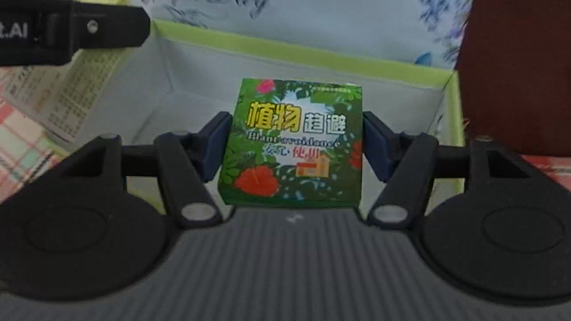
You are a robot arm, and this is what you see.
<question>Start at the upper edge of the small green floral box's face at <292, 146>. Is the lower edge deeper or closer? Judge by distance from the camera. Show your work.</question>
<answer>Normal (right, down, forward): [-0.09, -0.30, -0.95]
Result: closer</answer>
